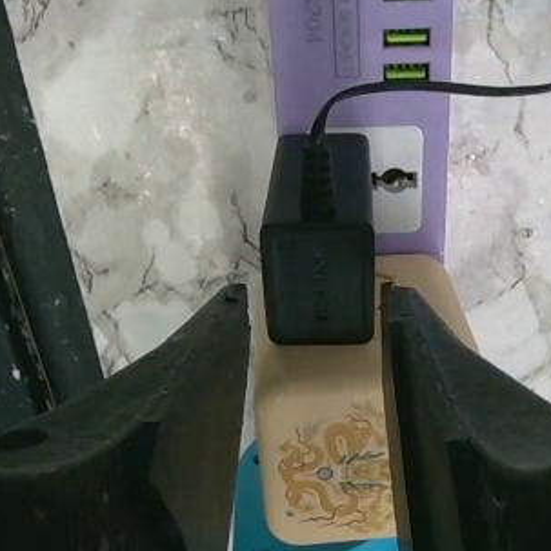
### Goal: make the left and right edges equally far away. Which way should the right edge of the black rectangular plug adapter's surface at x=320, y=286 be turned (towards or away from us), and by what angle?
Turn it away from us by 1°

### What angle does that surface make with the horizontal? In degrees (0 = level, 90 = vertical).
4°

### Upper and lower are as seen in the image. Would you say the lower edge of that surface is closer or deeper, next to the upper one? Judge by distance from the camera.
Deeper

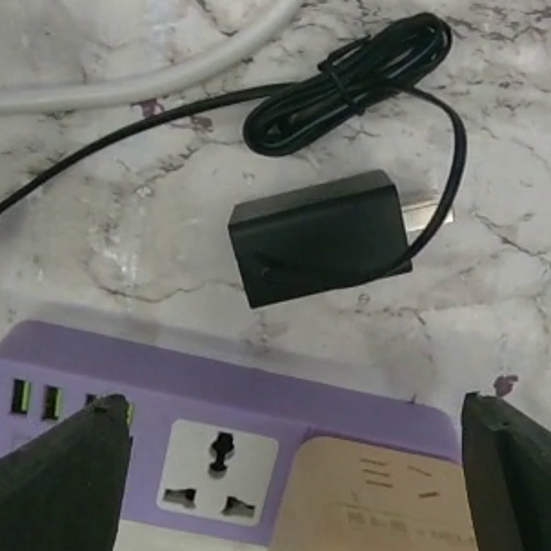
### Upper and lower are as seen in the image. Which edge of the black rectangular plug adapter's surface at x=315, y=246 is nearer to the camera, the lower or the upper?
The upper edge

